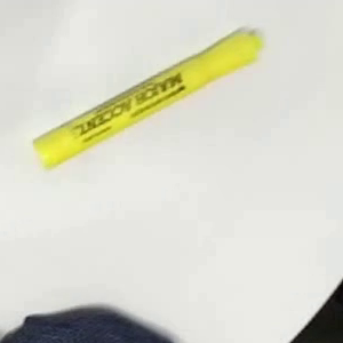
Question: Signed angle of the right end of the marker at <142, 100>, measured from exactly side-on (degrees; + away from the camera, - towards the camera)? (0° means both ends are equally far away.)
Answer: 11

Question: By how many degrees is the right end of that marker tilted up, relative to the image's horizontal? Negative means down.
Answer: 28

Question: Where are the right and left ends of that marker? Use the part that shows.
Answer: <261, 36> and <38, 157>

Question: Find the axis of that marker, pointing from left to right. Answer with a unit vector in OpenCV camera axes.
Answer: (0.88, -0.44, 0.19)

